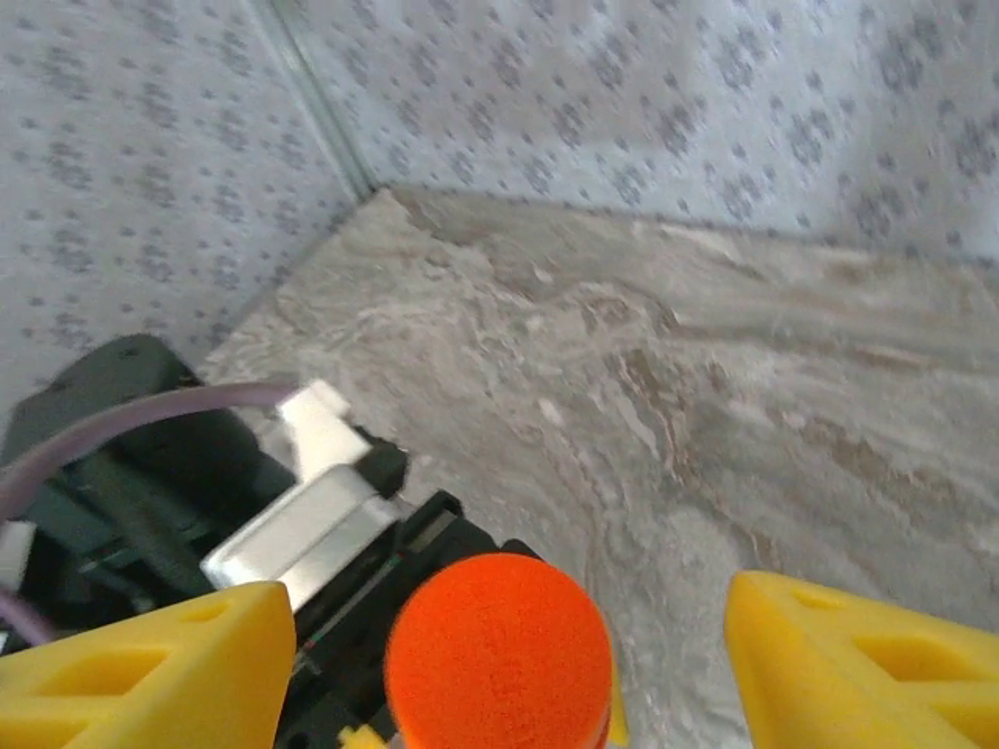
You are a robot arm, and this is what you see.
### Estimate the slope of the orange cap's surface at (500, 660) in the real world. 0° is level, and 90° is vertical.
15°

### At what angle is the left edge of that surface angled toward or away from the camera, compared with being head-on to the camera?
away from the camera by 2°

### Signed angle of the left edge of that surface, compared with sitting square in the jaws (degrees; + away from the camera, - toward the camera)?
1

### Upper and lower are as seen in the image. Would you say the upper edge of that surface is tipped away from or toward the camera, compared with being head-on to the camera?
away from the camera

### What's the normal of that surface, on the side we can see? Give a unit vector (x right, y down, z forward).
x=-0.04, y=-0.71, z=-0.71

